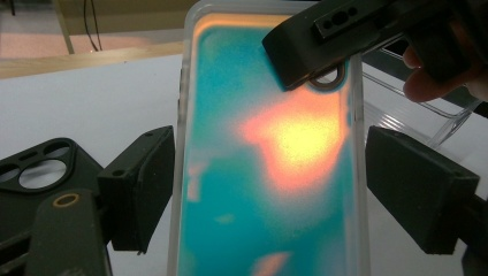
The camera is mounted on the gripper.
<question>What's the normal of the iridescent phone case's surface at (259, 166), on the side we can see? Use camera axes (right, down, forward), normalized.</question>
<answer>(-0.01, -0.16, -0.99)</answer>
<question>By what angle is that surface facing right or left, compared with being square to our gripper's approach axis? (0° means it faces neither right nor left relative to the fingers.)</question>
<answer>0°.</answer>
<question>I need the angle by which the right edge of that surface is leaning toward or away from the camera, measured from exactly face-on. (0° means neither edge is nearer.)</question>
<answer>Away by 3°.</answer>
